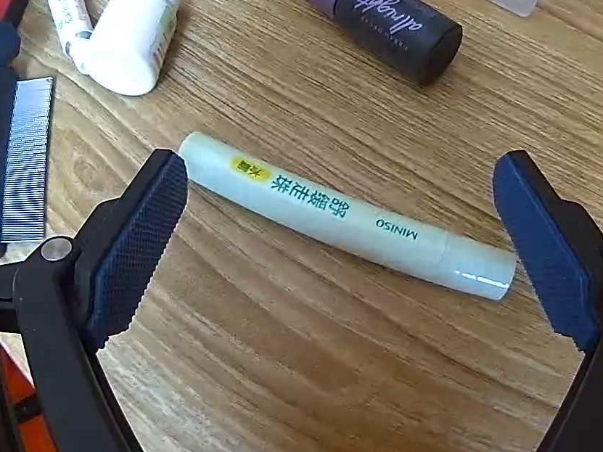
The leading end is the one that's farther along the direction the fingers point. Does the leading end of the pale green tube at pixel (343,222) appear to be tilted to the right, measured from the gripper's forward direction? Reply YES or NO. NO
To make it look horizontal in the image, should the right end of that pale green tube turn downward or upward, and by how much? turn it up by 22°
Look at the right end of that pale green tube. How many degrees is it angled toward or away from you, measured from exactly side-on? toward by 5°
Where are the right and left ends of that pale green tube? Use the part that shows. (511,281) and (181,145)
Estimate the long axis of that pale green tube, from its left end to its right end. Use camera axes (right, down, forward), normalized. x=0.90, y=0.41, z=-0.16
